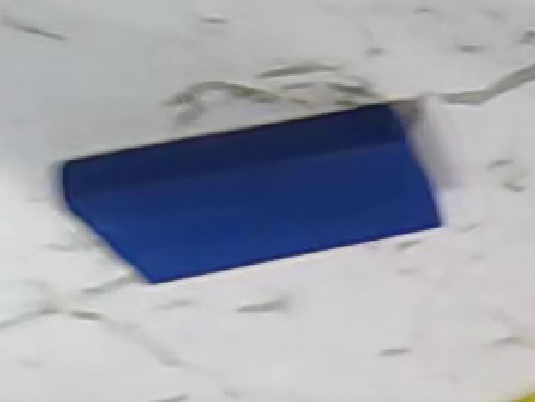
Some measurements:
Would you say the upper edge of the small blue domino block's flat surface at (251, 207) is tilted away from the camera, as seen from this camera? No
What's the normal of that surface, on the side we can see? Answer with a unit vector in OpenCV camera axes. x=0.07, y=0.77, z=-0.63
